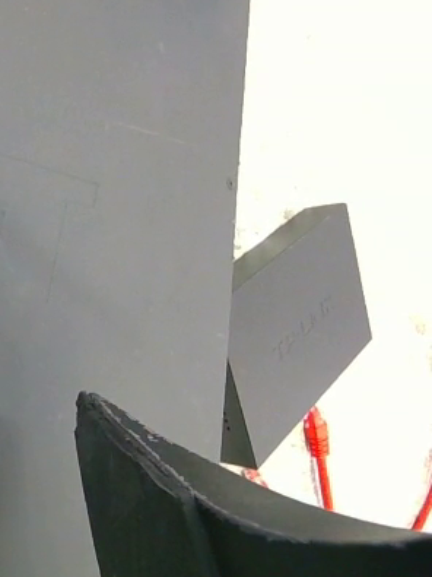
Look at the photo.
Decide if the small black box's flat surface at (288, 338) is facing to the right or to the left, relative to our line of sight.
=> Right.
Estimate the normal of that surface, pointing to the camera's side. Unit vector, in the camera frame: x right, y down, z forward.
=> (0.84, -0.05, -0.55)
